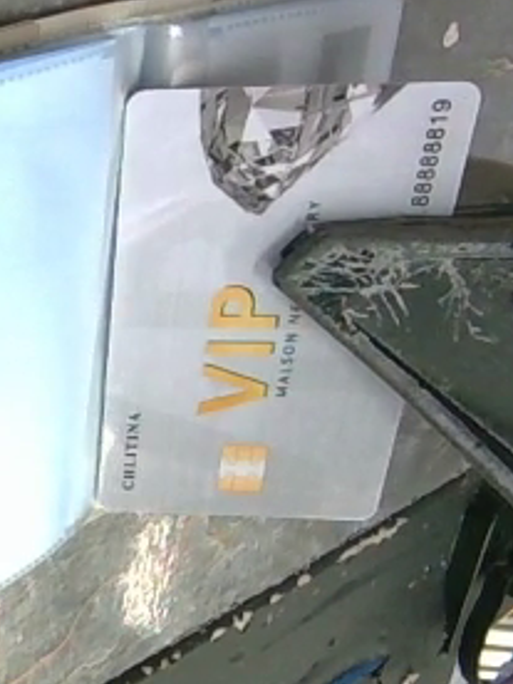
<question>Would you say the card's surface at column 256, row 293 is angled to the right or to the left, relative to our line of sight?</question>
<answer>Right.</answer>
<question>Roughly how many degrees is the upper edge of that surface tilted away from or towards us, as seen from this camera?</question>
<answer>Towards by 22 degrees.</answer>
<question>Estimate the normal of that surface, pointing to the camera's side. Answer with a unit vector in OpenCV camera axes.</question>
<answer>[0.23, 0.41, -0.88]</answer>
